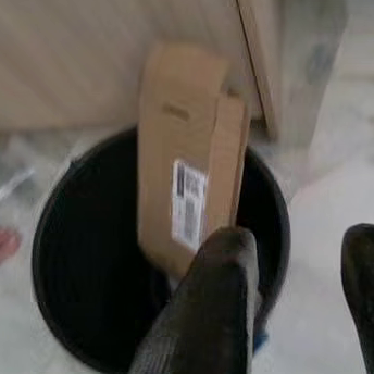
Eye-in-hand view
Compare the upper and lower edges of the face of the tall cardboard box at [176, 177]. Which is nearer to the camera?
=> upper
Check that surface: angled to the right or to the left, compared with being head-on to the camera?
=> left
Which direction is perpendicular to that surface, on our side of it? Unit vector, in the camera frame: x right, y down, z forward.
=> [-0.73, 0.31, -0.61]
